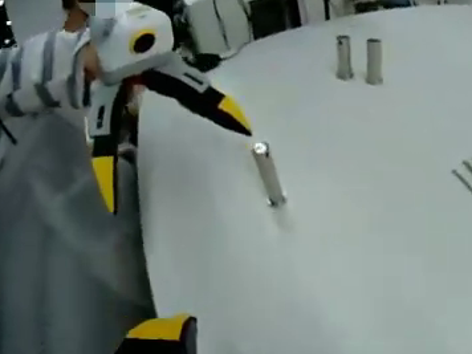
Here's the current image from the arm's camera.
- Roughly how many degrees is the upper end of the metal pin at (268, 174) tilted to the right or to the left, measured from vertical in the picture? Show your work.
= Ends: upper (258, 142); lower (279, 205)
Result: 19 degrees left
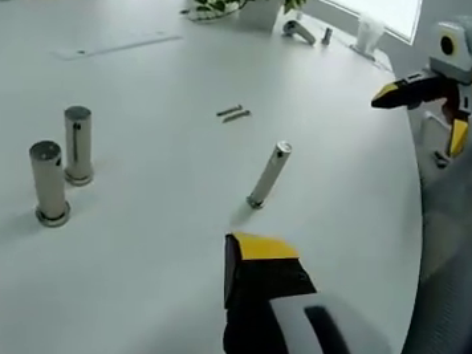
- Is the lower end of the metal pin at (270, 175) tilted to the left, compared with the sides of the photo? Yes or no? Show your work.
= Ends: lower (252, 207); upper (286, 142)
Result: Yes
